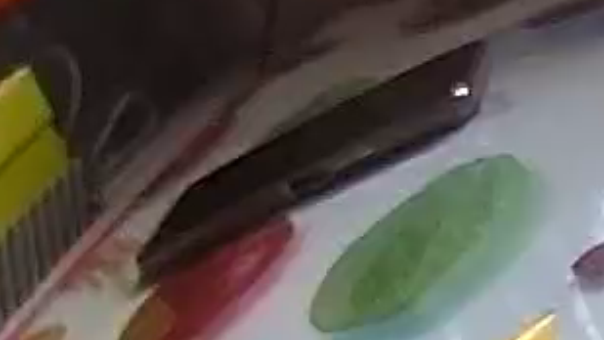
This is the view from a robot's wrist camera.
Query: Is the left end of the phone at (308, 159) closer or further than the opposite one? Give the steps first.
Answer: Ends: left (132, 260); right (491, 71)
Axis, right to left (right, down, forward): [-0.84, 0.39, 0.37]
Result: Further.
